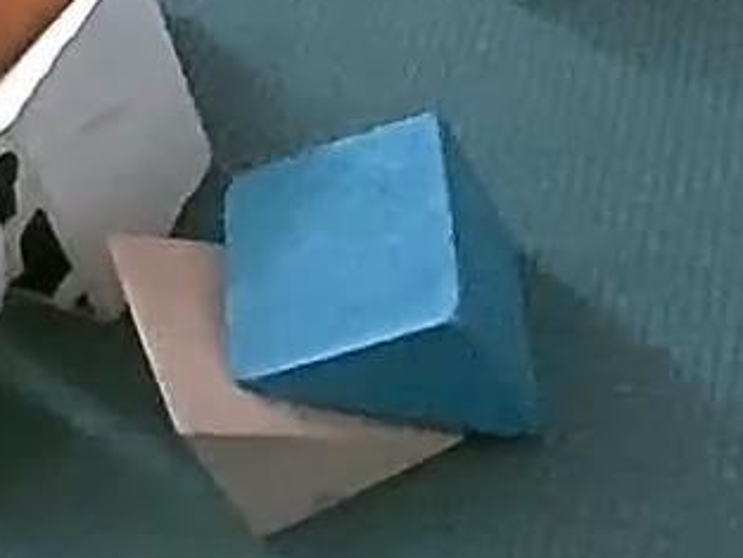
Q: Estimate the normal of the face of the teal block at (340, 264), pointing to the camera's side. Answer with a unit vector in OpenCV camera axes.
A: (-0.34, -0.50, -0.80)
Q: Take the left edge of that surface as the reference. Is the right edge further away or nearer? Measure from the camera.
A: Nearer.
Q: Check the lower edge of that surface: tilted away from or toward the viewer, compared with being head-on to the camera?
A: Toward.
